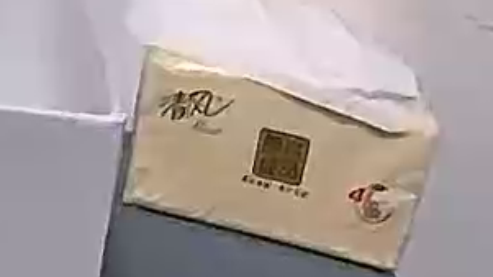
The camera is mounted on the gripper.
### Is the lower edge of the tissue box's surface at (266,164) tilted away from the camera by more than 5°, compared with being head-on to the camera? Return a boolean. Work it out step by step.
Normal (right, down, forward): (0.01, 0.43, -0.90)
Result: True

